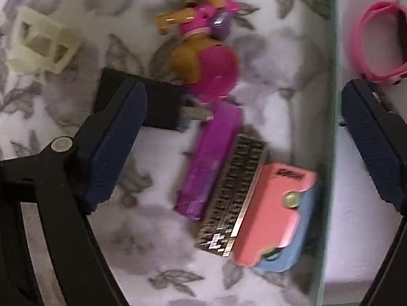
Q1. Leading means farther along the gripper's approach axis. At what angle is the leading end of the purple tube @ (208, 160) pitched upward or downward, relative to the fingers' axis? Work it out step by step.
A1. Ends: upper (231, 103); lower (184, 216)
Axis, lower to upper (right, down, forward): [0.38, -0.92, -0.03]
Fingers: [0.10, -0.69, 0.72]
Result: 46° up

